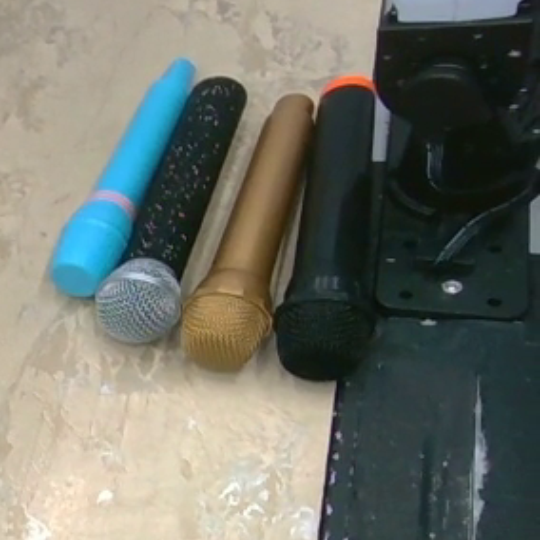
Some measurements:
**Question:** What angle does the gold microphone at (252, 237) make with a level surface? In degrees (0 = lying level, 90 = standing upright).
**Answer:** 5 degrees

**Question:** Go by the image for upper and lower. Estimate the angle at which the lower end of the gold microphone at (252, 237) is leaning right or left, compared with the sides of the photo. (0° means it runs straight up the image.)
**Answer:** 17 degrees left

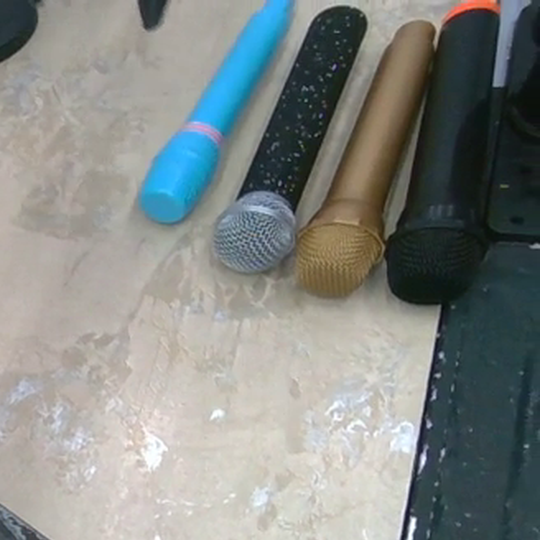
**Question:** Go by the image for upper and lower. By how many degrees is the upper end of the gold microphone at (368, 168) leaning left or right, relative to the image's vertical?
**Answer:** 21 degrees right

